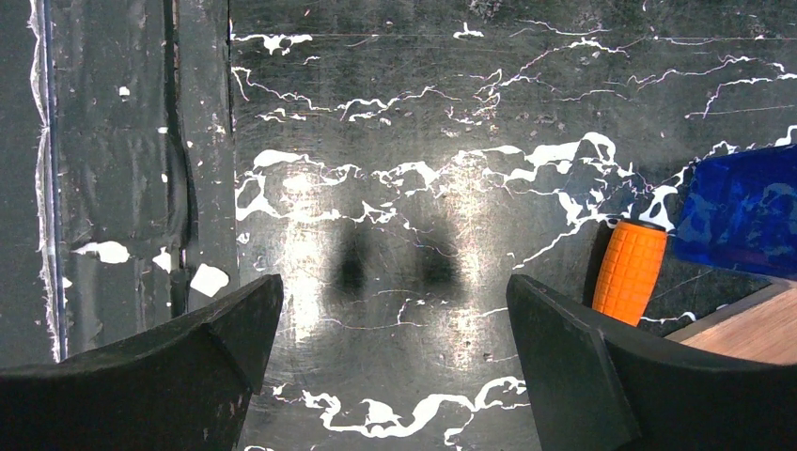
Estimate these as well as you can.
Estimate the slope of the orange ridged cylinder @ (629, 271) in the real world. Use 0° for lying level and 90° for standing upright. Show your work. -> Ends: upper (646, 223); lower (612, 318)
Axis, lower to upper (right, down, forward): [0.26, -0.96, -0.14]
Up: [0.02, 0.04, -1.00]
Result: 6 deg
